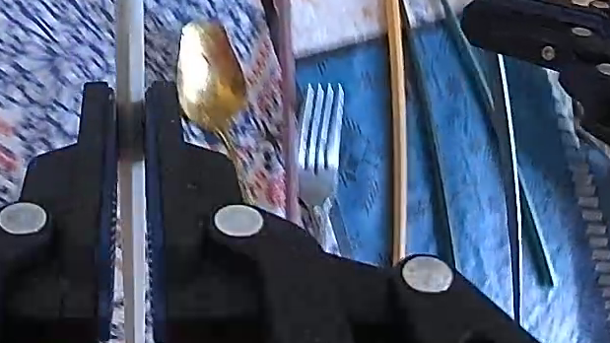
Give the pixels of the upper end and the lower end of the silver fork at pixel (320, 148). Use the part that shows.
(323, 85) and (315, 212)
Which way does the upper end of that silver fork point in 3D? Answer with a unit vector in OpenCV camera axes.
x=0.05, y=-0.97, z=0.23
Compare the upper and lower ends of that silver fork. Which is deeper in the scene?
the upper end
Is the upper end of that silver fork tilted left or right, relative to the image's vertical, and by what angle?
3° right
